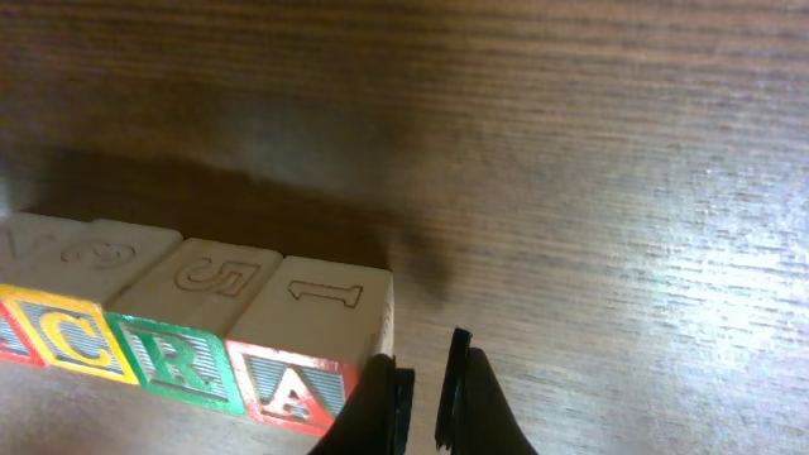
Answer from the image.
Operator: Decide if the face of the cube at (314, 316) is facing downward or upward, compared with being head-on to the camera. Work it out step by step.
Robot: Normal (right, down, forward): x=0.05, y=-0.82, z=-0.57
Result: upward
